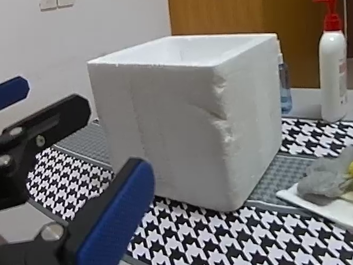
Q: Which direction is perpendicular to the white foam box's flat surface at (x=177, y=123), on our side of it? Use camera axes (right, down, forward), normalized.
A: x=-0.55, y=0.41, z=-0.73
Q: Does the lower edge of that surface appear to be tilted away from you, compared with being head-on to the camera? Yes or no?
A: Yes.
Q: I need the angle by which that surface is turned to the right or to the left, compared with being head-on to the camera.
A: To the left by 37 degrees.
